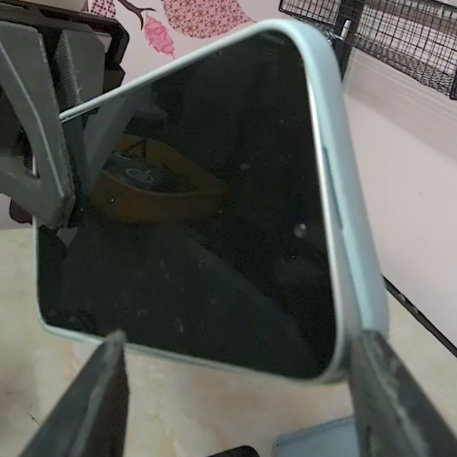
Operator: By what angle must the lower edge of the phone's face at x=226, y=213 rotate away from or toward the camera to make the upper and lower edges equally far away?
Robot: turn it toward the camera by 7 deg
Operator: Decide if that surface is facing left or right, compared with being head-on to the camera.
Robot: left
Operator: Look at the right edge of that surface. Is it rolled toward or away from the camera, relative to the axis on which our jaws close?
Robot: toward
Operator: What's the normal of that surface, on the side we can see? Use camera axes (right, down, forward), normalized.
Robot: x=-0.75, y=0.10, z=-0.65
